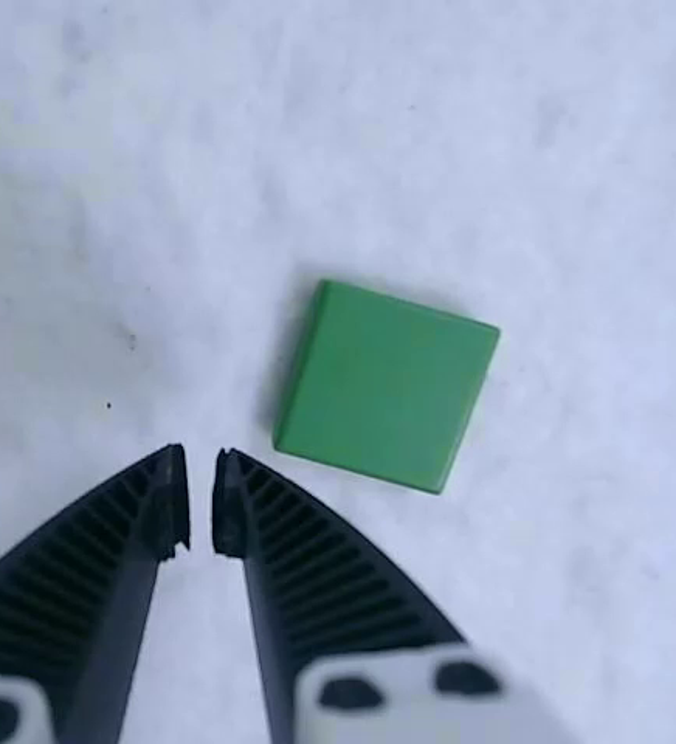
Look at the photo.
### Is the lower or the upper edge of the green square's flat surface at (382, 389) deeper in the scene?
lower

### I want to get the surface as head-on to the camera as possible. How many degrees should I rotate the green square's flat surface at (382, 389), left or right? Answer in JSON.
{"turn": "left", "degrees": 10}

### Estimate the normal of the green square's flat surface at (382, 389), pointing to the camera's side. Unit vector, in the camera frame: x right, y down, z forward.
x=0.12, y=0.17, z=-0.98

